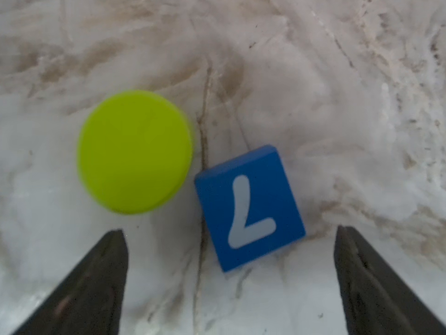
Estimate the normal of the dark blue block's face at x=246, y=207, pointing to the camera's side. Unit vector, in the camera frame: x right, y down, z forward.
[0.03, 0.15, -0.99]
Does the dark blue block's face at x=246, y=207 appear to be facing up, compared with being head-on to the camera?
No
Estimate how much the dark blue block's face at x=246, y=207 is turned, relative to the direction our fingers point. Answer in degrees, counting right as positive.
4
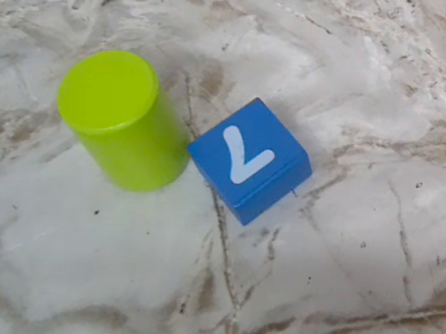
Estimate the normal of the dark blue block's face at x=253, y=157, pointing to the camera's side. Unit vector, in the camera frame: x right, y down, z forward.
[-0.23, -0.46, -0.86]
